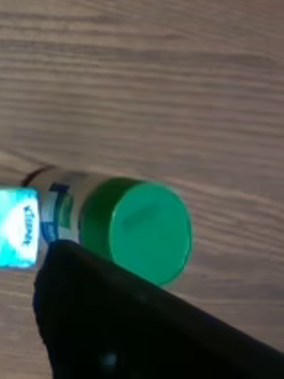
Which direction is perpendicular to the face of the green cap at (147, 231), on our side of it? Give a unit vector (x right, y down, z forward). x=0.72, y=0.08, z=-0.69
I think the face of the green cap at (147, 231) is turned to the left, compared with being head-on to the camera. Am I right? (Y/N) N
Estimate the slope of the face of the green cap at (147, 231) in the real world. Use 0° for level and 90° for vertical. 2°.
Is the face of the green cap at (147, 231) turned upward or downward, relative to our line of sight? Down.
